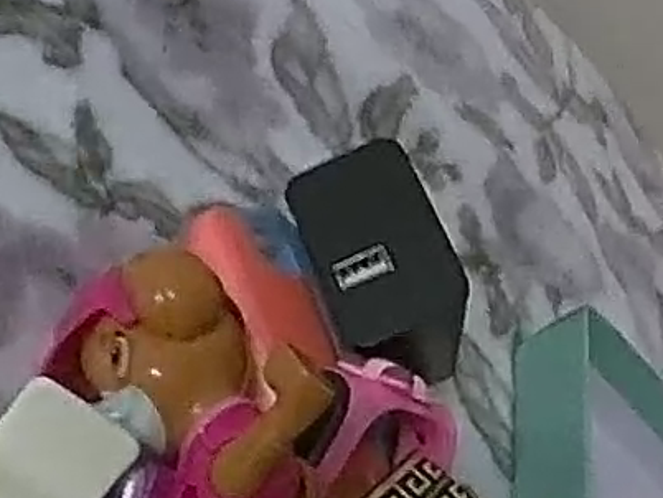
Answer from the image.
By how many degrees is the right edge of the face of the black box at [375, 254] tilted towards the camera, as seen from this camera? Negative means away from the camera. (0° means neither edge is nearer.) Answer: 5
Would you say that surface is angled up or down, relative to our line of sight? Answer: Up
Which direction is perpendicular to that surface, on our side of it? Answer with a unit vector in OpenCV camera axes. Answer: [-0.11, -0.42, -0.90]
